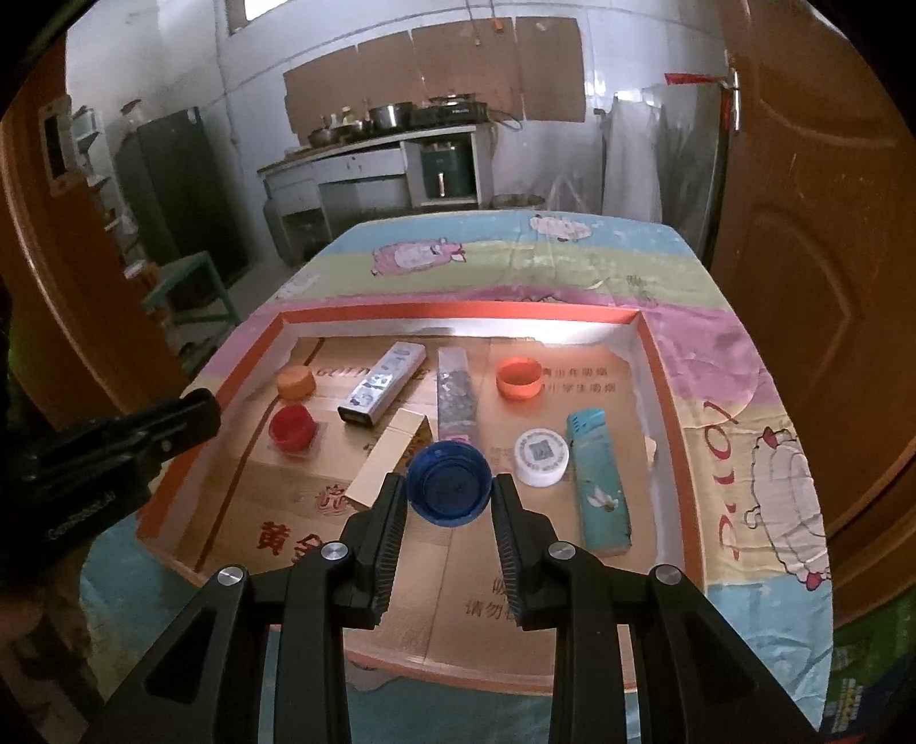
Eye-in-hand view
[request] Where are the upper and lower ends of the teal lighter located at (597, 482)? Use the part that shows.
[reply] (583, 409) and (607, 555)
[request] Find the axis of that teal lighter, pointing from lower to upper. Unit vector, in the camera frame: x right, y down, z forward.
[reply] (0.04, -0.73, 0.68)
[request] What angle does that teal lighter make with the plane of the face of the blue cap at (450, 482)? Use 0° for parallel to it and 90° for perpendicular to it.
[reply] 20°.
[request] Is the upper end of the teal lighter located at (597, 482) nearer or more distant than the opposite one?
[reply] More distant.
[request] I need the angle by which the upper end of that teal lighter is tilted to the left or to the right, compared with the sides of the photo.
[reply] Left by 9°.
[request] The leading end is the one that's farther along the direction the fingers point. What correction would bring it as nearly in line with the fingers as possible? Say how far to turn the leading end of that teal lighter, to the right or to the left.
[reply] Turn it left by 3°.
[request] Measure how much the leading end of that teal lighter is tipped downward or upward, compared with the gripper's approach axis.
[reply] Up by 35°.
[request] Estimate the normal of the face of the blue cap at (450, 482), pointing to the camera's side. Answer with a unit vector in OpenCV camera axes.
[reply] (0.00, -0.39, -0.92)
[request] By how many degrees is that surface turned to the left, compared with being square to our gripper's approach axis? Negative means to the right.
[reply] 1
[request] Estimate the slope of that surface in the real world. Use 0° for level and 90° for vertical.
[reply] 26°.
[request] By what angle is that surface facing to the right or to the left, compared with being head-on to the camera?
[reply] Left by 1°.
